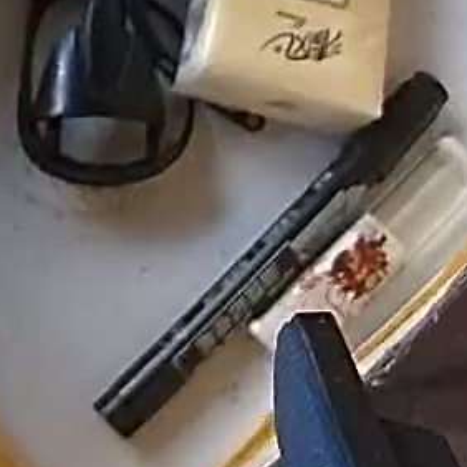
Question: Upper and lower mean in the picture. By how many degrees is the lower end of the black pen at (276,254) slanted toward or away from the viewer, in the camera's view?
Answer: toward by 10°

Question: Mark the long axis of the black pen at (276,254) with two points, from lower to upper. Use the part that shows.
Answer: (108,423) and (437,79)

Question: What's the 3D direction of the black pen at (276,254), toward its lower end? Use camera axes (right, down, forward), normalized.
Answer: x=-0.69, y=0.71, z=-0.14

